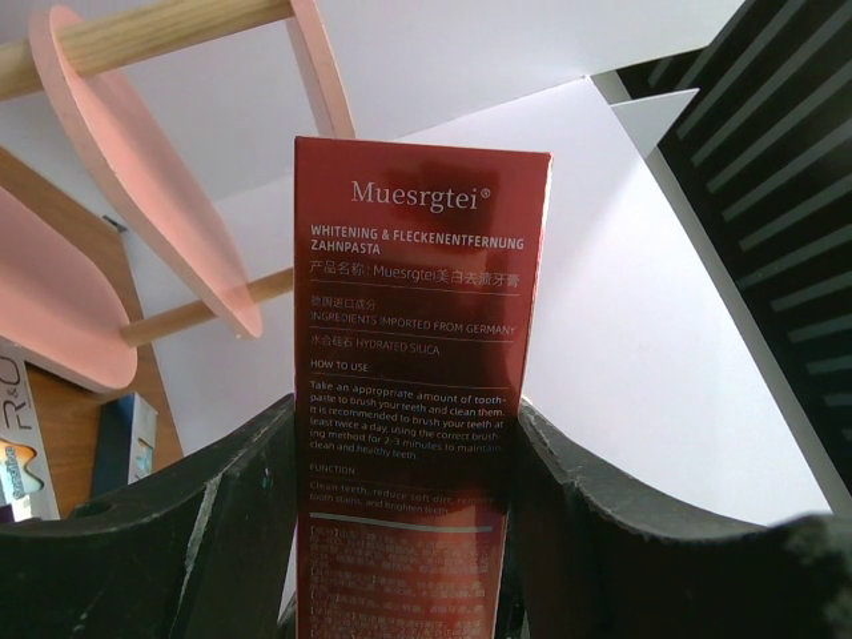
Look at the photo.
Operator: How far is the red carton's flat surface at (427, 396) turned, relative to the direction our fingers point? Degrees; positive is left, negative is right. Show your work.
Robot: Normal (right, down, forward): x=-0.01, y=0.23, z=-0.97
Fingers: x=0.00, y=-0.74, z=0.67
Result: 1
